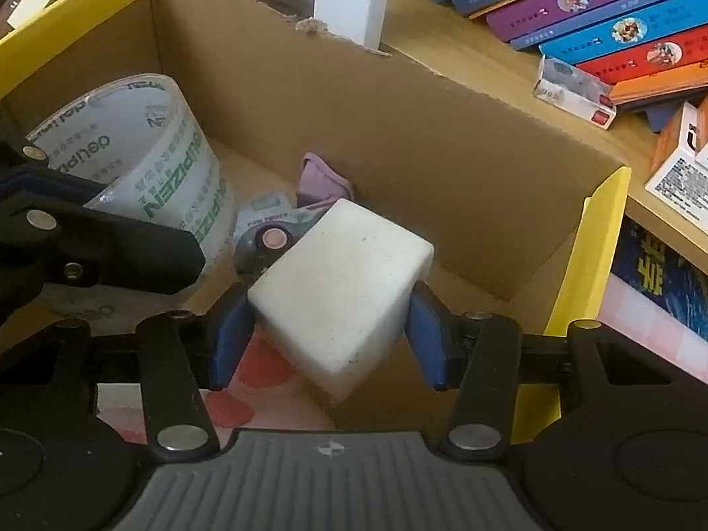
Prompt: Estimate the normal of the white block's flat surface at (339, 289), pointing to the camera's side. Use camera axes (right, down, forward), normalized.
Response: x=-0.06, y=-0.51, z=-0.86

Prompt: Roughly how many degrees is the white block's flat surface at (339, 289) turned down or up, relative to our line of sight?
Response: up by 28 degrees

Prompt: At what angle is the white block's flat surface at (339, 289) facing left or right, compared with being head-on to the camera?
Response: left by 5 degrees

